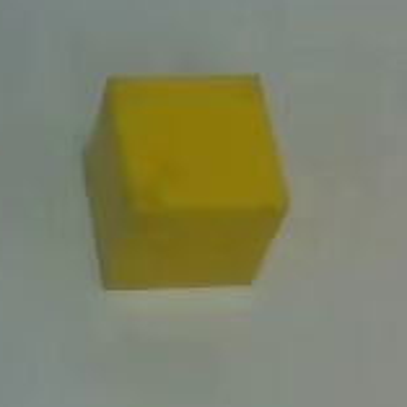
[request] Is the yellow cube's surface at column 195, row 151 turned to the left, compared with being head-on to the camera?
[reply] no
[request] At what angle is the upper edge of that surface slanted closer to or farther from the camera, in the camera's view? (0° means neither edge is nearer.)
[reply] farther from the camera by 35°
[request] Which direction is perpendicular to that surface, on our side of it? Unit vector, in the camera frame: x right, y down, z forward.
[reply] [0.18, -0.53, -0.83]
